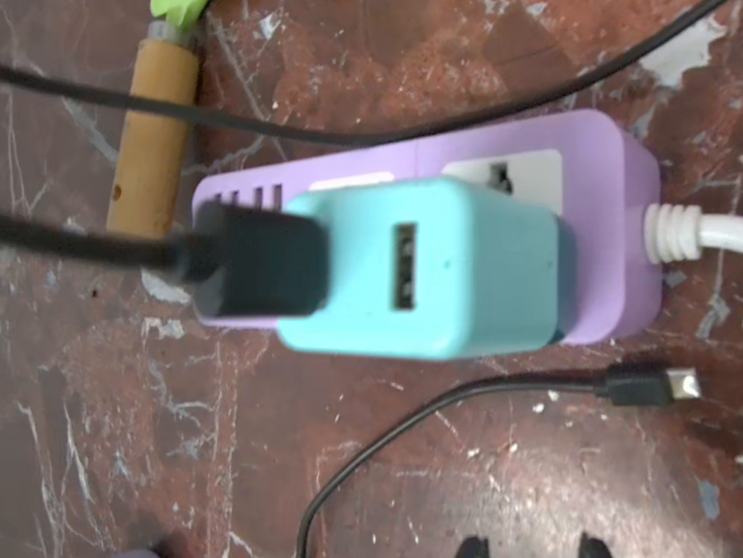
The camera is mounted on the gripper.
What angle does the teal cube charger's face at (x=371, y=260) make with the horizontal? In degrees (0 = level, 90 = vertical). 5 deg
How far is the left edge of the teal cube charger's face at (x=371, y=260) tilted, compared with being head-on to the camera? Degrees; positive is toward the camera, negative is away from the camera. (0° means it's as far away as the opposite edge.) -40
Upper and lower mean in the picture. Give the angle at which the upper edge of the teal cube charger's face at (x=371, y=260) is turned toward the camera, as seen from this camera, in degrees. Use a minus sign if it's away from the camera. -5
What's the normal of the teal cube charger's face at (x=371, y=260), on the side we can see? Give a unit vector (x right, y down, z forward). (-0.64, -0.04, -0.77)
